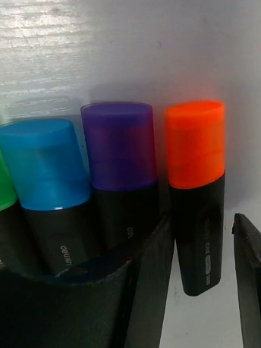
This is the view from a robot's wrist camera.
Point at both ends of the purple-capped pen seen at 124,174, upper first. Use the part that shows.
115,102 and 132,244
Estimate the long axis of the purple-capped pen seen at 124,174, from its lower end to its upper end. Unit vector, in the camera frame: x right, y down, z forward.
(-0.09, -0.90, -0.43)
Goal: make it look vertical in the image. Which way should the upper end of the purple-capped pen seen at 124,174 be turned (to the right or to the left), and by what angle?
turn it right by 7 degrees
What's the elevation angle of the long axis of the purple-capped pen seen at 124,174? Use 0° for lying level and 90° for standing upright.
2 degrees
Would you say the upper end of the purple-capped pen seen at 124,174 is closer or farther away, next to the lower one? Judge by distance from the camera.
closer
